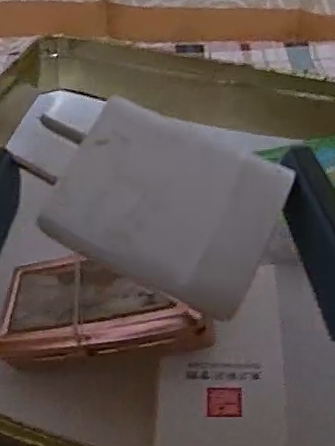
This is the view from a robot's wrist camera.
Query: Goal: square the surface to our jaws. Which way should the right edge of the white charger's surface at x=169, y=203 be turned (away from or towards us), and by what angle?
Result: turn it 3 degrees away from us
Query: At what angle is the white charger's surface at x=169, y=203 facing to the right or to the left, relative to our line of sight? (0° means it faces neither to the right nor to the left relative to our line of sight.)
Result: 1 degree right
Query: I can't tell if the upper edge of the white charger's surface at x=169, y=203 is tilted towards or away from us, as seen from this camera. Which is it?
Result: away
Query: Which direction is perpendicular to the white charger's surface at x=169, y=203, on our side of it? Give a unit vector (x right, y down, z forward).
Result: [0.01, -0.18, -0.98]
